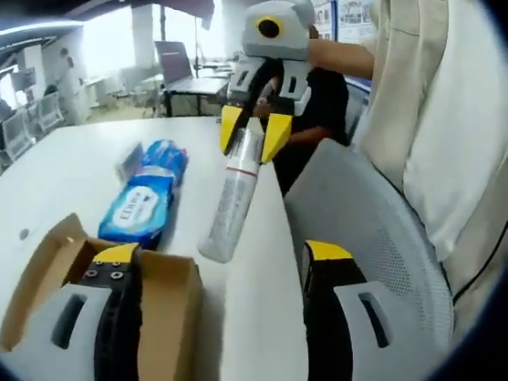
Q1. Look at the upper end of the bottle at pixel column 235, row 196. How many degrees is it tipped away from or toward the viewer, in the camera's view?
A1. away from the viewer by 3 degrees

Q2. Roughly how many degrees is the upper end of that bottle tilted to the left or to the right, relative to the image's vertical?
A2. to the right by 17 degrees

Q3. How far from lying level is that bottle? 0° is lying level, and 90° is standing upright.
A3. 42 degrees

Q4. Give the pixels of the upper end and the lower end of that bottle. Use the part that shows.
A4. column 254, row 130 and column 215, row 260

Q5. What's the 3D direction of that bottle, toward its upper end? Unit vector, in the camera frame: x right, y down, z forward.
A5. (0.27, -0.96, 0.11)

